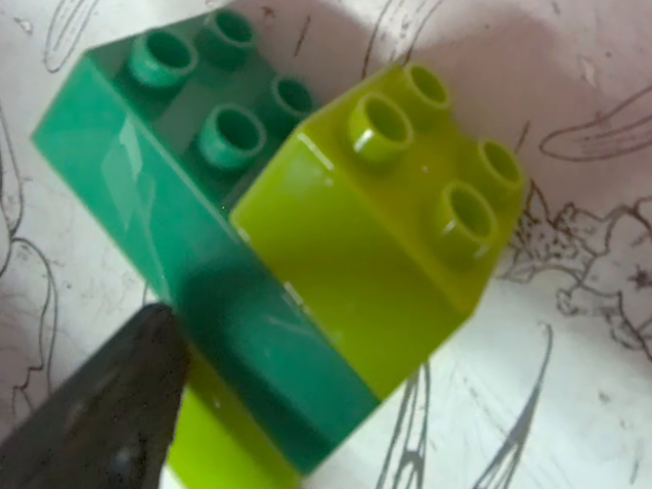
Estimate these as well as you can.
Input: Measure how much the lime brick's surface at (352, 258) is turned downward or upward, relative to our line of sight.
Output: down by 30°
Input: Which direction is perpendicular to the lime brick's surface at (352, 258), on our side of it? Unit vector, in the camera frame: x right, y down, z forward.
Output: (-0.43, 0.44, -0.79)
